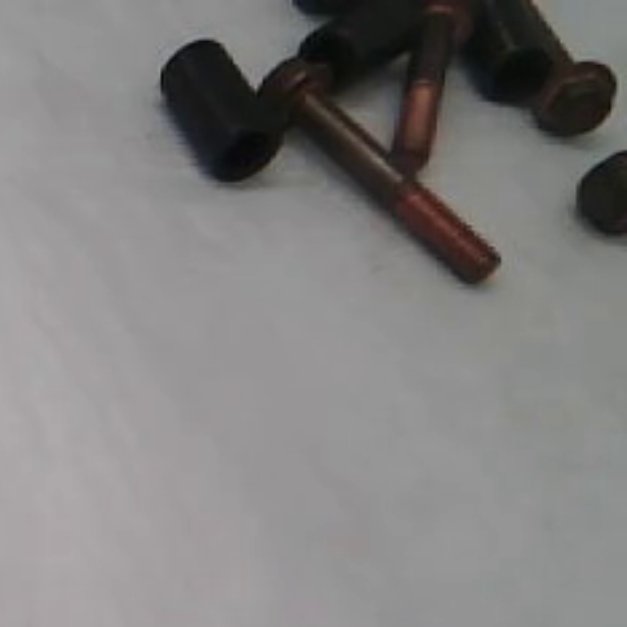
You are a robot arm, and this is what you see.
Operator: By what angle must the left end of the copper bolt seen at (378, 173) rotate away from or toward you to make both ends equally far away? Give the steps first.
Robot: Ends: left (273, 71); right (485, 276)
Axis, right to left (right, down, forward): [-0.66, -0.72, 0.21]
Result: Turn it toward me by 14 degrees
